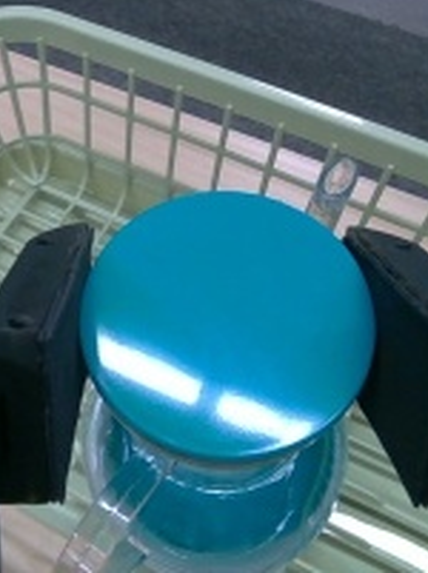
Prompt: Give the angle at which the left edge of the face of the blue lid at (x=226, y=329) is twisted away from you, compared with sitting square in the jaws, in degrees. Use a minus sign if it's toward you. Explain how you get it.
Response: Normal (right, down, forward): x=0.05, y=-0.44, z=-0.90
Line between the fingertips: x=1.00, y=0.00, z=0.10
Result: 2

